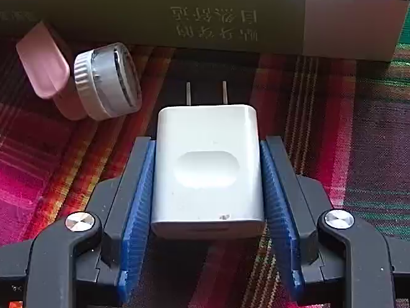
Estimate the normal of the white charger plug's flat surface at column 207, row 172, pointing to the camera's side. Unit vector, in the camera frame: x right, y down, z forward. x=-0.06, y=-0.42, z=-0.90
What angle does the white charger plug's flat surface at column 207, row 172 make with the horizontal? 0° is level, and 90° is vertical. 6°
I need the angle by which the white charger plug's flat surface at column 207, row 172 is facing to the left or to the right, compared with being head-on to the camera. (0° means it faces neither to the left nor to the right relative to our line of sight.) 4° left
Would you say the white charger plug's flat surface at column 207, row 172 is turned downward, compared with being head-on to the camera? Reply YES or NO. NO
